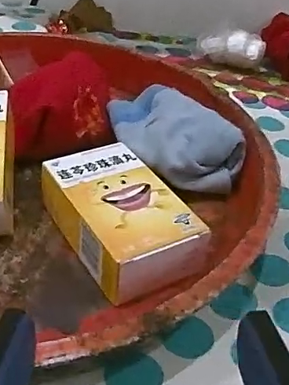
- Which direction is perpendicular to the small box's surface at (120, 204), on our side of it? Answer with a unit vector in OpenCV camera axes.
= [0.09, -0.78, -0.62]
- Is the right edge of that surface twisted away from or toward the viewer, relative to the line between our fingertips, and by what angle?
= Away from the viewer by 4°.
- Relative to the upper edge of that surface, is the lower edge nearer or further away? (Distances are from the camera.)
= Nearer.
